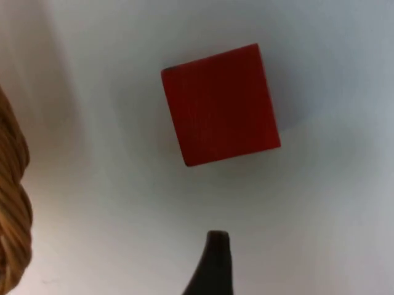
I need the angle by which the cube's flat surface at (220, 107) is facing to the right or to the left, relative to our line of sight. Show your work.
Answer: Normal (right, down, forward): (-0.20, 0.13, -0.97)
Result: 8 degrees to the left.
